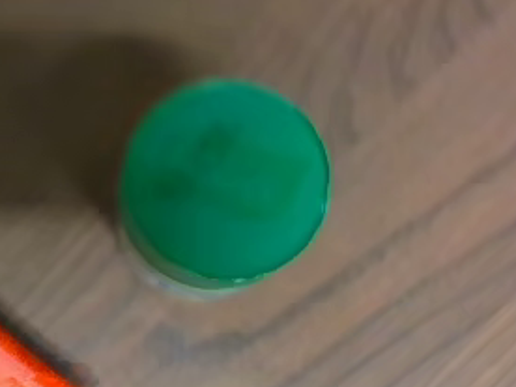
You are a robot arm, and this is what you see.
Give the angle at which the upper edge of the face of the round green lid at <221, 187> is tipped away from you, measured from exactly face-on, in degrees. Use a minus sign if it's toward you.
14
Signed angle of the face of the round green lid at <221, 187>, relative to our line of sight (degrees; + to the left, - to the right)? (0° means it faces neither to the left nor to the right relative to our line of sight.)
-9
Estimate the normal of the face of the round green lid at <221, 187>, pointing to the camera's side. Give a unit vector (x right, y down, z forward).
(0.21, -0.23, -0.95)
